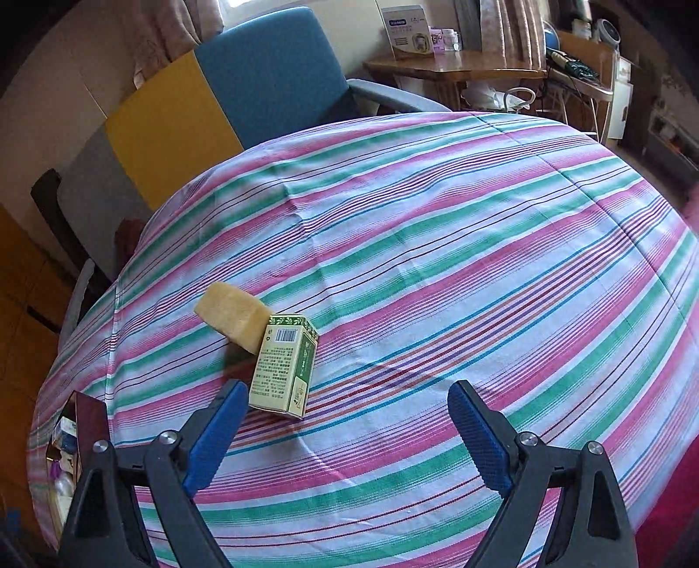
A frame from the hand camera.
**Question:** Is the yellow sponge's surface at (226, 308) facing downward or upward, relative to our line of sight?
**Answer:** Up.

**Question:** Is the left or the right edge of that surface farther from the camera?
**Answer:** Left.

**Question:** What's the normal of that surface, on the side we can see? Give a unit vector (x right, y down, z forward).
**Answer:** (-0.22, -0.57, -0.79)

